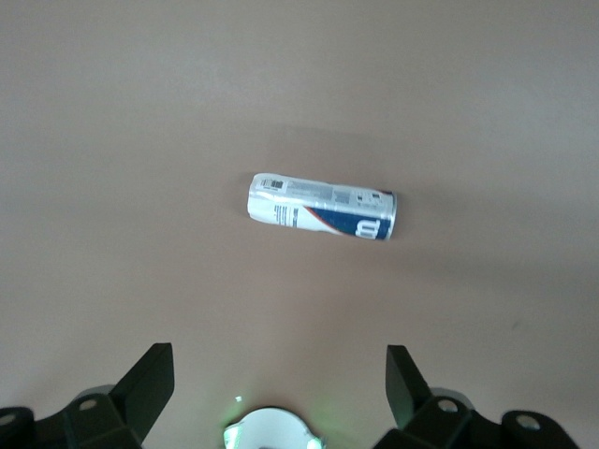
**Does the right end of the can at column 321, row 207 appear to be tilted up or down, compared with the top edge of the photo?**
Down

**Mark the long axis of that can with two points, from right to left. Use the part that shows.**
column 394, row 220 and column 248, row 194

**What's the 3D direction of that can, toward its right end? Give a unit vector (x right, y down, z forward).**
[0.98, 0.18, -0.02]

